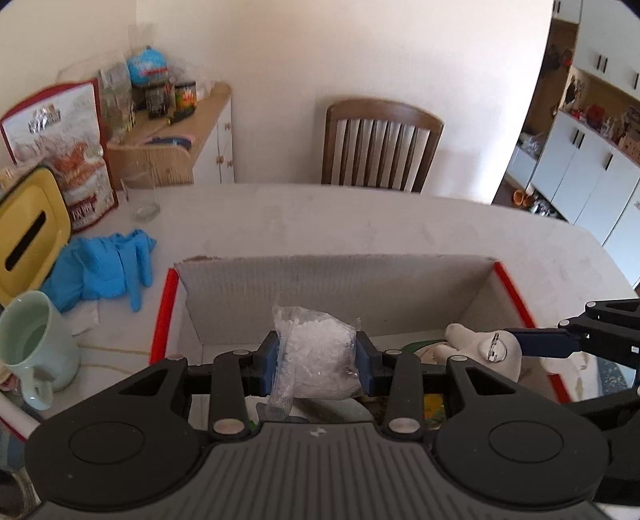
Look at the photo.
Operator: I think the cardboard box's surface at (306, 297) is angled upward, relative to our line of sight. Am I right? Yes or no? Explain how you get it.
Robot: Normal (right, down, forward): [0.14, 0.65, -0.75]
Result: no
